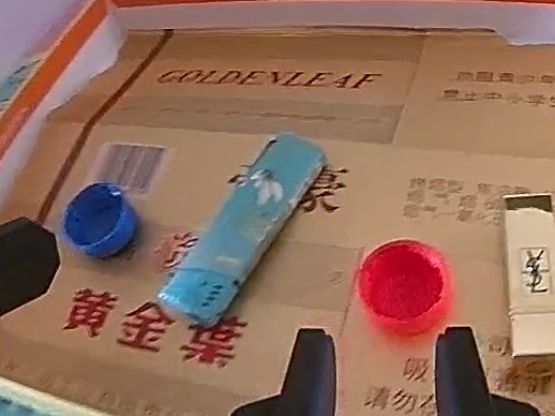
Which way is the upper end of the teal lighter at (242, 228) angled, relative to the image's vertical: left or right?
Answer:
Right.
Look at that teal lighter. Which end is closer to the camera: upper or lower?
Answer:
Lower.
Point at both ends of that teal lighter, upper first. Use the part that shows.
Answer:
(306, 136) and (179, 322)
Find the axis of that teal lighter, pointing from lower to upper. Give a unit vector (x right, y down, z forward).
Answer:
(0.52, -0.77, 0.38)
